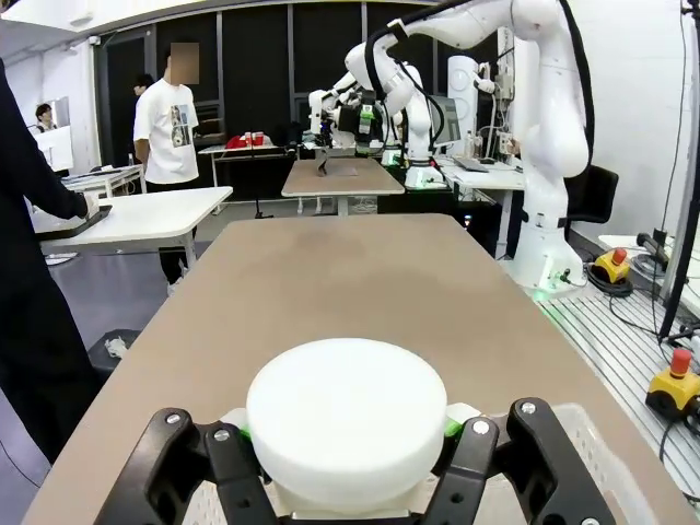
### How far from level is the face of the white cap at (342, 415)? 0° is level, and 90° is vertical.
6 degrees

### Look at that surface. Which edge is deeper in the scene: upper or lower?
upper

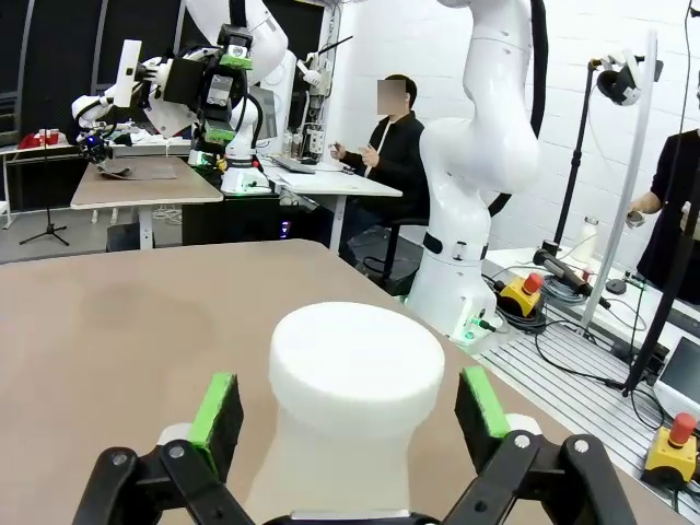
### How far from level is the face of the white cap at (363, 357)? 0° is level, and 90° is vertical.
3 degrees

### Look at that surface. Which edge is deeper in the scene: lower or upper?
upper

